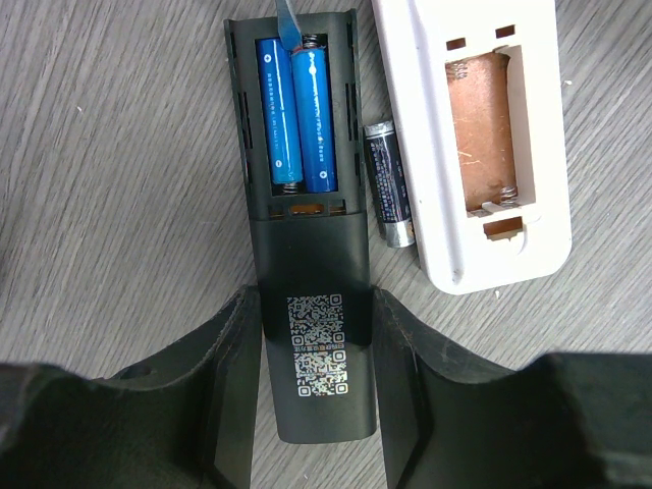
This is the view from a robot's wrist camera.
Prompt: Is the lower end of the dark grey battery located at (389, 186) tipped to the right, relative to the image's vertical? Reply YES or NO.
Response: YES

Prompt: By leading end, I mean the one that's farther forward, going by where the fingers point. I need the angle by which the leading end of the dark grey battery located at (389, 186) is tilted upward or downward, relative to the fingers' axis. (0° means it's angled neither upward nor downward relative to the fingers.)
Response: Upward by 56°

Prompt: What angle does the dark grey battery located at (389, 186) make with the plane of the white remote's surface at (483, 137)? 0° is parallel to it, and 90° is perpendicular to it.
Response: 3°

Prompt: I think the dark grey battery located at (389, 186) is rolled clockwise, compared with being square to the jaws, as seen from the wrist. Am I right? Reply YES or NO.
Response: NO

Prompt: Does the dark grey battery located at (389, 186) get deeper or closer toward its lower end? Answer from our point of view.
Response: Deeper

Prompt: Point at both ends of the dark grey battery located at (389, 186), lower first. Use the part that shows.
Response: (400, 248) and (377, 123)

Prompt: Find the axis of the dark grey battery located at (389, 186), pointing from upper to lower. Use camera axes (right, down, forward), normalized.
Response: (0.23, 0.93, 0.27)

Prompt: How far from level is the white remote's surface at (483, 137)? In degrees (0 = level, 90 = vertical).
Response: 4°

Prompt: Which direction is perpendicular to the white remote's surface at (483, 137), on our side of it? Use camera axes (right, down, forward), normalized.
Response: (0.05, 0.32, -0.95)

